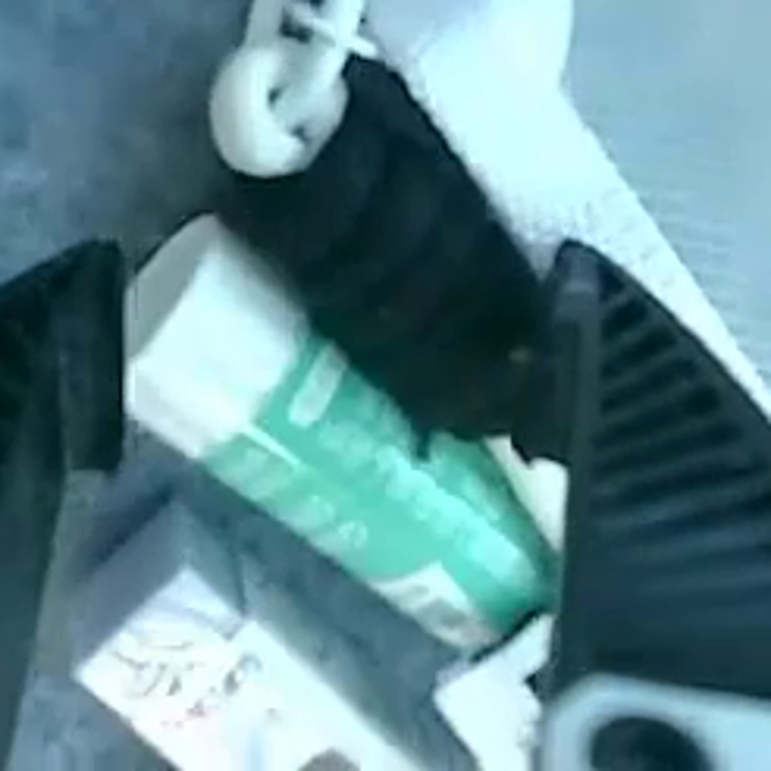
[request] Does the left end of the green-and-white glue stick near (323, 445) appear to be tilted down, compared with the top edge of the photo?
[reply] no
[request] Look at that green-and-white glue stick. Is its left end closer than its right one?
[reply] yes
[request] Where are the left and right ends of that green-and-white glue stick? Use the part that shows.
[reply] (129, 284) and (535, 622)
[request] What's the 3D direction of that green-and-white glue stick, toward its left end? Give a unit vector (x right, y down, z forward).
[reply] [-0.66, -0.55, -0.51]
